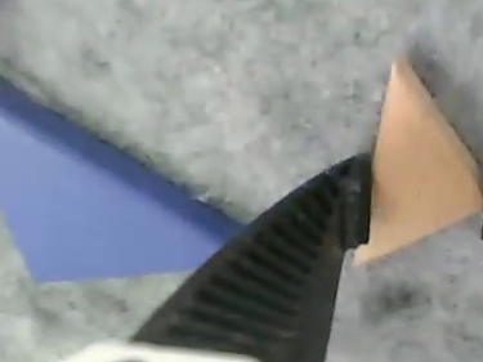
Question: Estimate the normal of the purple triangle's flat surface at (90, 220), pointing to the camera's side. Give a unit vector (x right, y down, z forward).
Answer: x=-0.23, y=0.54, z=-0.81

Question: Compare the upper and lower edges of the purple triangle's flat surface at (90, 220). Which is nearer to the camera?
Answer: the upper edge

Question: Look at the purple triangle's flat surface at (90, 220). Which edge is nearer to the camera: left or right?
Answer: the right edge

